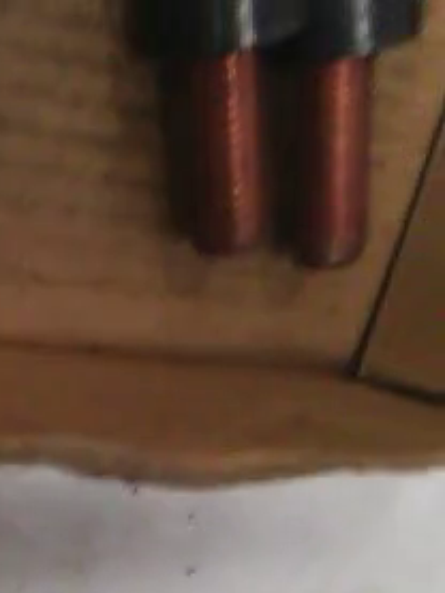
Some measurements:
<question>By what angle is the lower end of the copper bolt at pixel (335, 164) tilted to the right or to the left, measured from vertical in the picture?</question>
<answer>0°</answer>
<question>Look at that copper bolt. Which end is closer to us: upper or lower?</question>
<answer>the upper end</answer>
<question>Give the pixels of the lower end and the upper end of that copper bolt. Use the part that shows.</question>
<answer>(334, 265) and (335, 58)</answer>
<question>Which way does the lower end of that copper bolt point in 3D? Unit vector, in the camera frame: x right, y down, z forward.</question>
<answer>x=0.06, y=0.93, z=0.37</answer>
